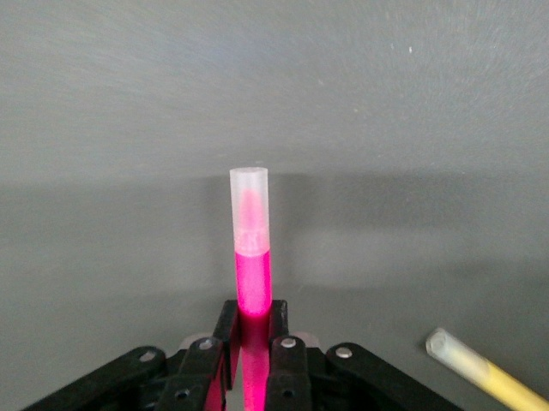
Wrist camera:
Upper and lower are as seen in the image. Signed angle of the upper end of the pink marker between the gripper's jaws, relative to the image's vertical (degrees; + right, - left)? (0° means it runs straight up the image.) -2
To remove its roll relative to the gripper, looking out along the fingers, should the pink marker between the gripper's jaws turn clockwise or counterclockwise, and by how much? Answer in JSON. {"turn": "none", "degrees": 0}
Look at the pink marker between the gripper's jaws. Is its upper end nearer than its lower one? Yes
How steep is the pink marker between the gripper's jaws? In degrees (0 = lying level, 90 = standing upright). 5 degrees
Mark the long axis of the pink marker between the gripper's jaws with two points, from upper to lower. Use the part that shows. (248, 168) and (257, 410)
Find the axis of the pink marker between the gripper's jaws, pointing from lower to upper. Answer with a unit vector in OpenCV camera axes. [-0.02, -0.99, -0.16]
